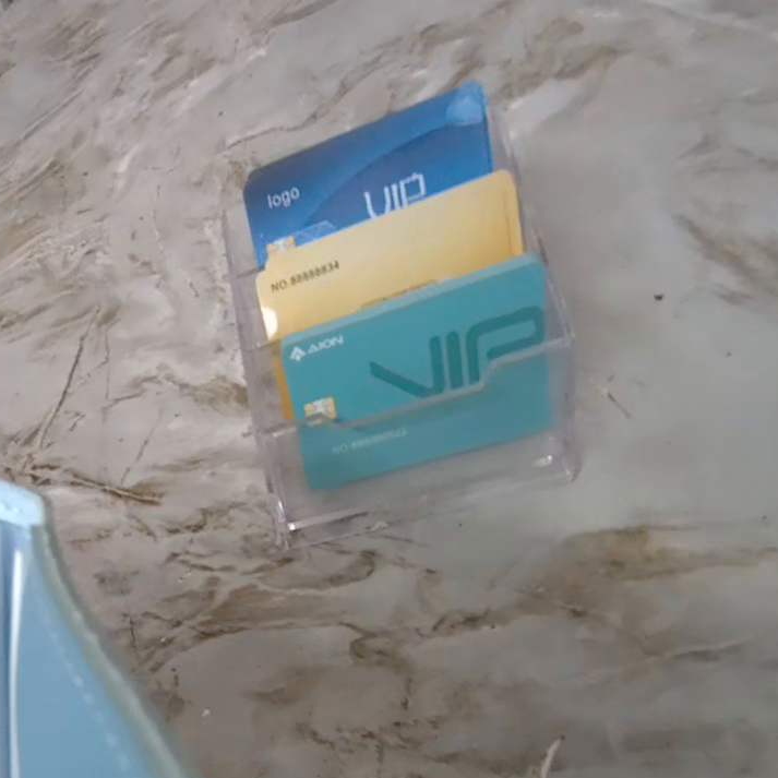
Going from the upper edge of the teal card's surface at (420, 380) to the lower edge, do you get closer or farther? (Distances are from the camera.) Farther
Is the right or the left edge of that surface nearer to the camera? The left edge
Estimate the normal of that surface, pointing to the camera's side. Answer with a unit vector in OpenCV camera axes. x=0.13, y=0.26, z=-0.96
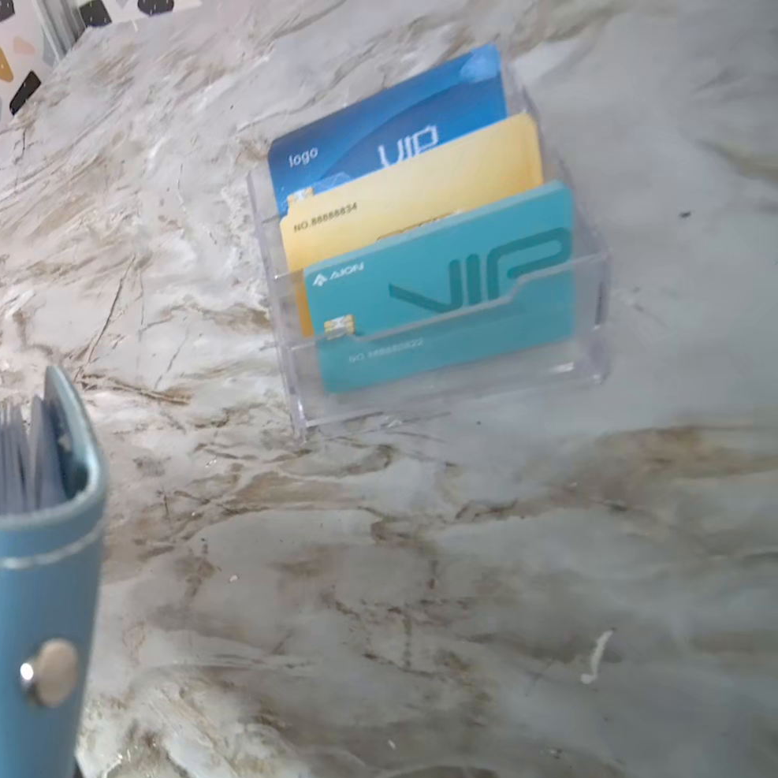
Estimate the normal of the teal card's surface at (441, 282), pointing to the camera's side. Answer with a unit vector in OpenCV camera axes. x=0.17, y=0.35, z=-0.92
